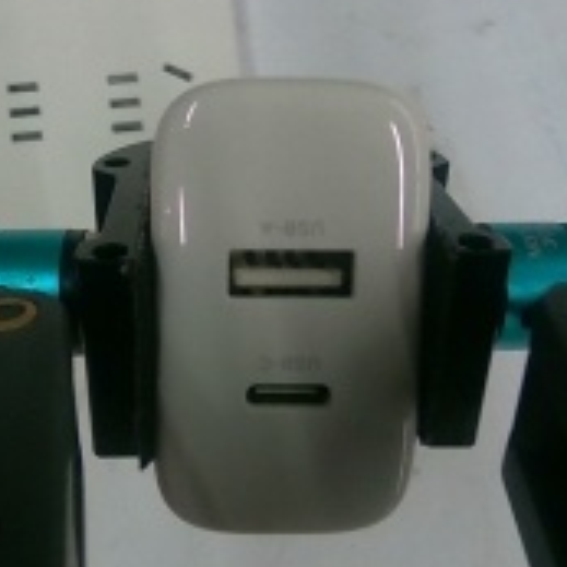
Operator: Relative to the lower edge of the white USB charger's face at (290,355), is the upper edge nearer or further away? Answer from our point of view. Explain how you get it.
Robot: Normal (right, down, forward): [0.07, 0.20, -0.98]
Result: Nearer.
